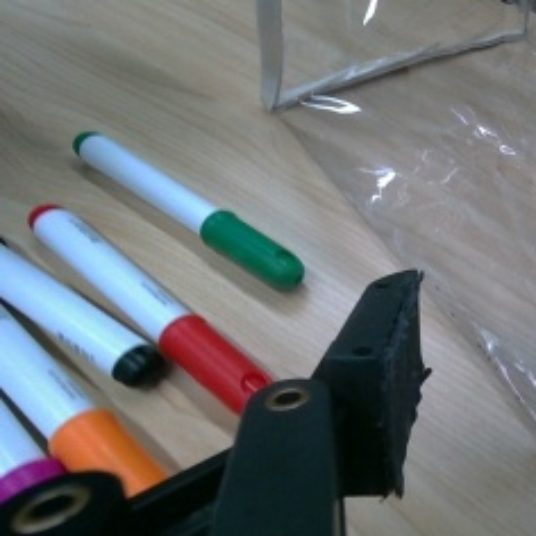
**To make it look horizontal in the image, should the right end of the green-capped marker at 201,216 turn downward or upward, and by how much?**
turn it up by 33 degrees

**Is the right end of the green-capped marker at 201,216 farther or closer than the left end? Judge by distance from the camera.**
closer

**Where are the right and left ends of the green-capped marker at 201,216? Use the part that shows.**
300,281 and 78,136

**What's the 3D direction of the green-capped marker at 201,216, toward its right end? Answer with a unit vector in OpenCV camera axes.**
(0.67, 0.48, -0.57)

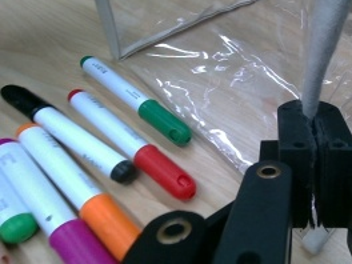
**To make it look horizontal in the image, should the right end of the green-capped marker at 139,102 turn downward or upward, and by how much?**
turn it up by 38 degrees

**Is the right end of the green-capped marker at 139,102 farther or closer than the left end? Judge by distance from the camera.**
closer

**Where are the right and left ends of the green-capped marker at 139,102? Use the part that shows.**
189,141 and 83,58

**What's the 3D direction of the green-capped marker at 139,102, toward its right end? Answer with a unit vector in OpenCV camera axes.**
(0.61, 0.51, -0.61)

